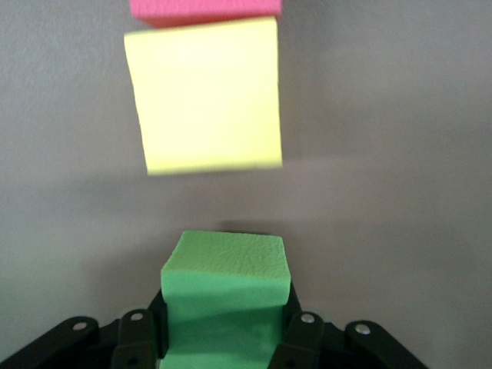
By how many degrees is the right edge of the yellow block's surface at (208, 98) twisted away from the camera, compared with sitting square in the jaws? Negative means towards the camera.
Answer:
-3
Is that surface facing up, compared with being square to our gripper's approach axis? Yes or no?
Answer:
no
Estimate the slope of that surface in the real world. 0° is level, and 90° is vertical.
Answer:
2°
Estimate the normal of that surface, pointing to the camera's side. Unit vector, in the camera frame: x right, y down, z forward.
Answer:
[-0.06, 0.36, -0.93]
